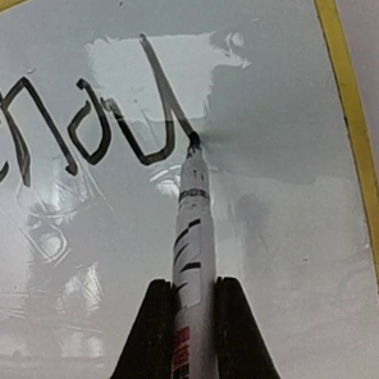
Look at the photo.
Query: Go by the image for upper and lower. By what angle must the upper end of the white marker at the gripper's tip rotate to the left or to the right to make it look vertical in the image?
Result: Turn it 1° left
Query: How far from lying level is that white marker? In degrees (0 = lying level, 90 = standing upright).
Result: 28°
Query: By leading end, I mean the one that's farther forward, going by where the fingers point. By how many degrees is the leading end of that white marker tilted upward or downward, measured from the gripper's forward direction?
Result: 7° down
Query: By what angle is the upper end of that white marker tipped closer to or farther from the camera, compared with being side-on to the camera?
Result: 52° farther
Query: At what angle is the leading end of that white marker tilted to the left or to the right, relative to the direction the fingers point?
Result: 0°
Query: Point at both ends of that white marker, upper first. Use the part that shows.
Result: (x=196, y=133) and (x=193, y=378)
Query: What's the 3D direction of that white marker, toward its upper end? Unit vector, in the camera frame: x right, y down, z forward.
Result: [0.02, -0.57, 0.82]
